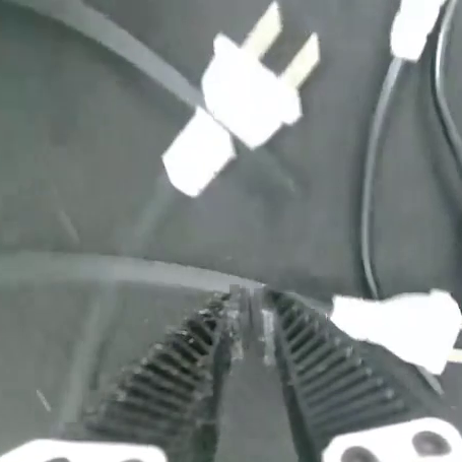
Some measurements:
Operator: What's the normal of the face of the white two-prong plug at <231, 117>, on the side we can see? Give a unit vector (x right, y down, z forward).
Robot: x=0.00, y=0.27, z=-0.96
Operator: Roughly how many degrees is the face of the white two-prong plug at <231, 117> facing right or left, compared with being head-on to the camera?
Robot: 0°
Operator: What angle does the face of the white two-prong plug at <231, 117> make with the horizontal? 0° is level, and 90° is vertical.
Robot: 2°
